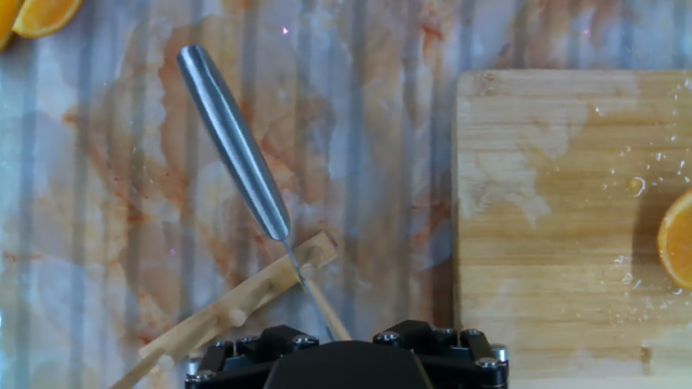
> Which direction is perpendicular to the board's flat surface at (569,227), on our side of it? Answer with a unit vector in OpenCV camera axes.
(0.00, -0.01, -1.00)
